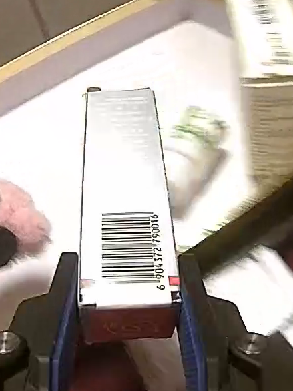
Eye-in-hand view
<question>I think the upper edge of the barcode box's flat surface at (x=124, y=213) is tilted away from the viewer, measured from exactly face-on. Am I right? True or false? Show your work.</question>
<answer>Normal (right, down, forward): x=-0.01, y=-0.62, z=-0.78
Result: true</answer>
